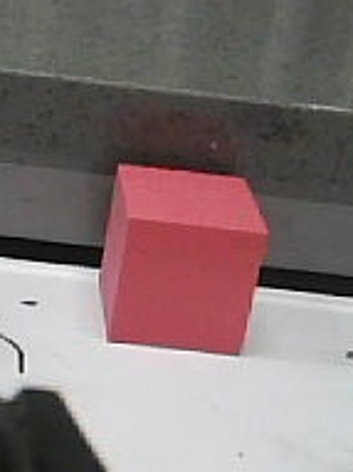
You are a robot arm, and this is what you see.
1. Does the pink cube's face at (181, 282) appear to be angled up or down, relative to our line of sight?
down
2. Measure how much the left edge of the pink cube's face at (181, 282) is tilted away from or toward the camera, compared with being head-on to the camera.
toward by 7°
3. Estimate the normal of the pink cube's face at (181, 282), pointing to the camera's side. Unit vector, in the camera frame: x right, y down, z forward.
(0.10, 0.44, -0.89)
